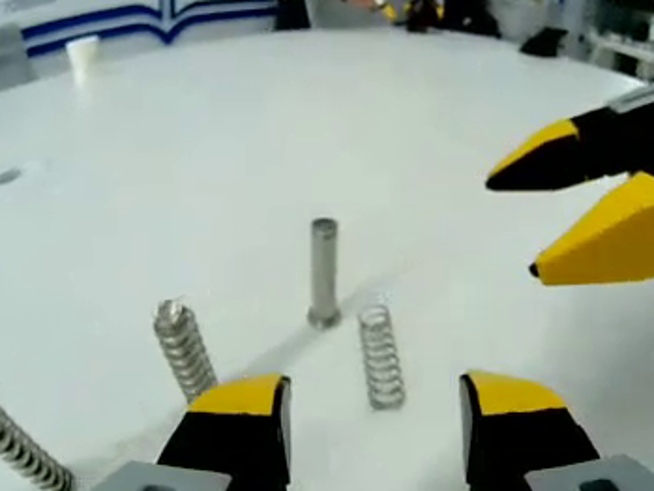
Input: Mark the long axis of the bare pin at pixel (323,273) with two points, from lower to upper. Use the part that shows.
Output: (323,329) and (323,218)
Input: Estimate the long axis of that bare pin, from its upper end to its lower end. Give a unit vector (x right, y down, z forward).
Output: x=-0.01, y=0.79, z=0.62
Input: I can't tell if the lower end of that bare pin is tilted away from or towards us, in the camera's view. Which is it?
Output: Away from us.
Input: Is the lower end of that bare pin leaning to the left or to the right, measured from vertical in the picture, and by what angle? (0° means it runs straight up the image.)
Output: 0°.
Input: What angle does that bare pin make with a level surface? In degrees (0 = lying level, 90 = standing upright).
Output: 89°.
